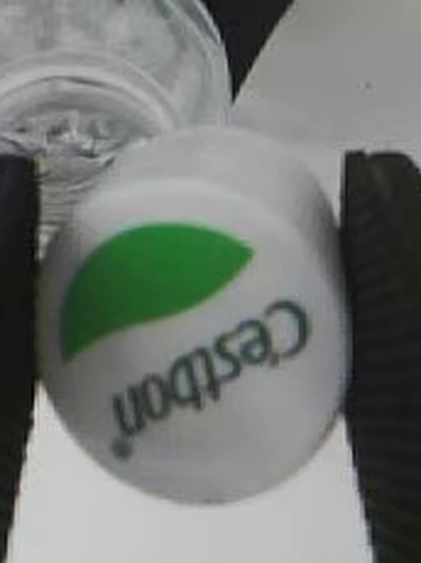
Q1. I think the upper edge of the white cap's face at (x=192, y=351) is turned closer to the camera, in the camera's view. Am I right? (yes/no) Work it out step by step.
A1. Normal (right, down, forward): x=-0.12, y=0.27, z=-0.96
Result: Yes.

